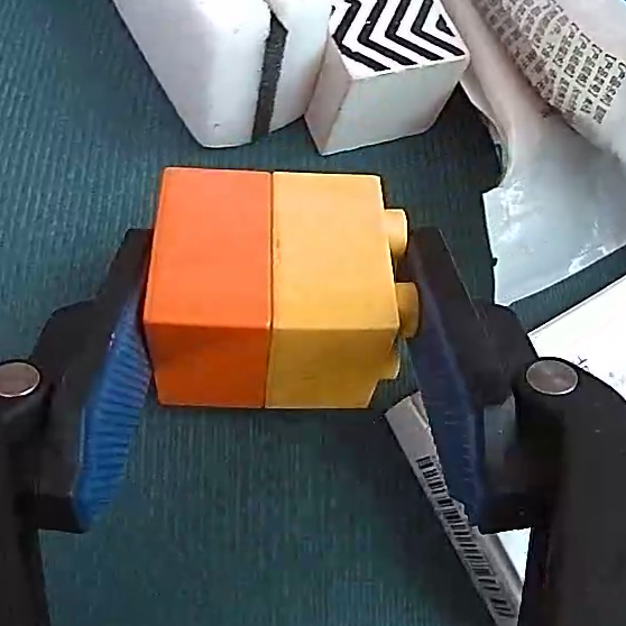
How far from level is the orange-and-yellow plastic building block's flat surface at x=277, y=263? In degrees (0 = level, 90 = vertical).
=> 11 degrees
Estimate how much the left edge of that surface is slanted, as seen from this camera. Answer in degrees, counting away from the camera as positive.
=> -4
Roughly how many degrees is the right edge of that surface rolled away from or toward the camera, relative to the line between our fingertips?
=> away by 3 degrees
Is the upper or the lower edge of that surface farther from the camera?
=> upper
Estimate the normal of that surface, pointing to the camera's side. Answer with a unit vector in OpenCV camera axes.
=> (0.09, -0.45, -0.89)
